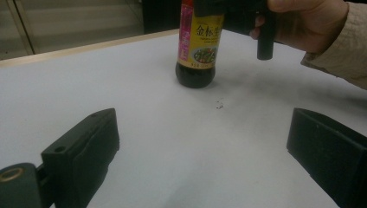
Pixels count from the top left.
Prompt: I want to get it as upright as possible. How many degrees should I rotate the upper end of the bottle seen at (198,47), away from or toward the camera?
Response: Turn it 1 deg toward the camera.

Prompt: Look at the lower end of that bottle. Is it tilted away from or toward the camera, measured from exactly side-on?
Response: Away from the camera.

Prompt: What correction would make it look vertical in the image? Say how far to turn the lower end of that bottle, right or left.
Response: Turn it 7 deg right.

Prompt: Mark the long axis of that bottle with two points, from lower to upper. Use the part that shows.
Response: (192,88) and (204,1)

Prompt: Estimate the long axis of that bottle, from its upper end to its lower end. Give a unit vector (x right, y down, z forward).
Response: [-0.09, 0.83, 0.55]

